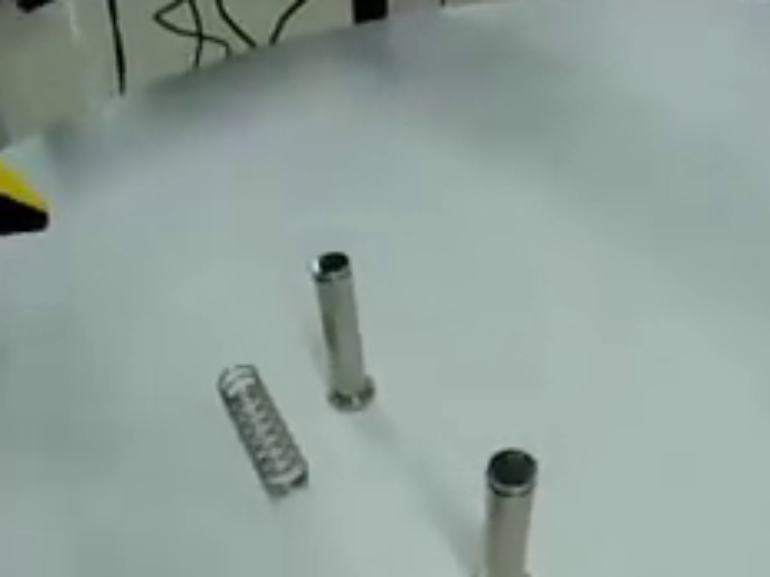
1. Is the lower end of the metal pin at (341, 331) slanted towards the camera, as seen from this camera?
No
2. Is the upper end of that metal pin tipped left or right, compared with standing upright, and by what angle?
0°
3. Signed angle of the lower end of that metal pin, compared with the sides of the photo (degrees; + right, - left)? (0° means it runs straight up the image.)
9
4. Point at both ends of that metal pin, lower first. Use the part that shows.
(354, 410) and (329, 253)
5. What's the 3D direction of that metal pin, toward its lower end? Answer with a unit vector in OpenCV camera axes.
x=0.07, y=0.77, z=0.64
